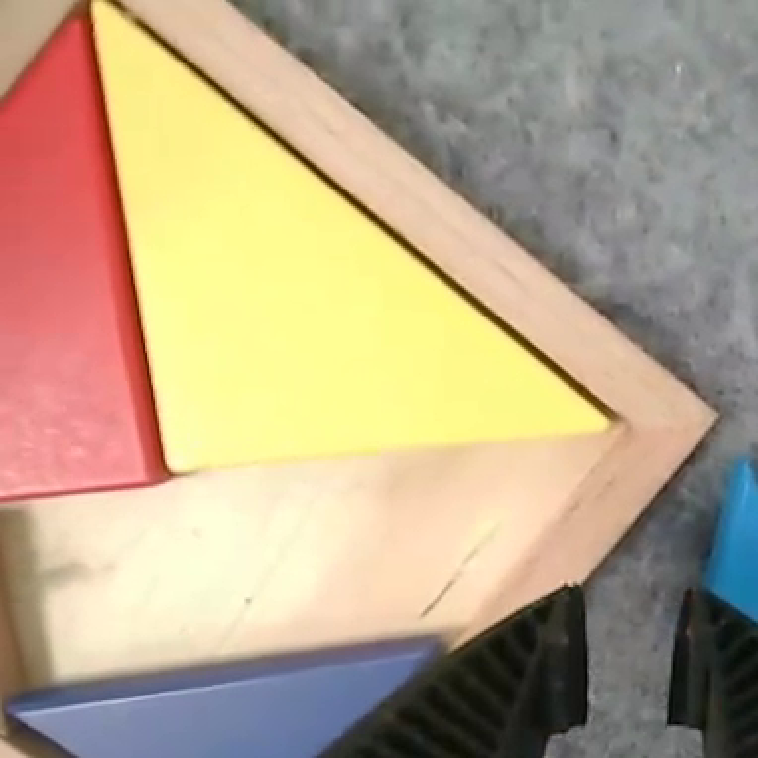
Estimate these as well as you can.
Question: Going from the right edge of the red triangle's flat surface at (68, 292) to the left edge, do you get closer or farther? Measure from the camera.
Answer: farther

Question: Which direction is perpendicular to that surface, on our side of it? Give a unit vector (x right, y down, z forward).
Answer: [-0.20, 0.02, -0.98]

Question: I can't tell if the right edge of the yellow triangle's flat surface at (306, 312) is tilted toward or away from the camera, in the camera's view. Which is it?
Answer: toward the camera

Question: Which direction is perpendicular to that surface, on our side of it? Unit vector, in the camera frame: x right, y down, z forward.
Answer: [-0.19, 0.03, -0.98]

